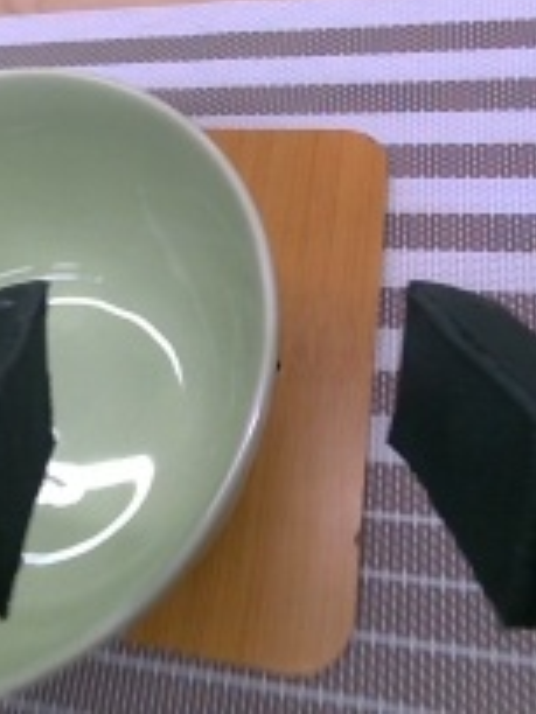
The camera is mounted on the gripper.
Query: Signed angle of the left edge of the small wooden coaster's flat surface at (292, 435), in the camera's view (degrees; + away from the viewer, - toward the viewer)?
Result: 4
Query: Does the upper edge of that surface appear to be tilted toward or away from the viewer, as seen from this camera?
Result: Away.
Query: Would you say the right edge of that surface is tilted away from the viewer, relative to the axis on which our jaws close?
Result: No.
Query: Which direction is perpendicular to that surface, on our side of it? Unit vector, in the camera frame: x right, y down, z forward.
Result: (-0.11, -0.37, -0.92)
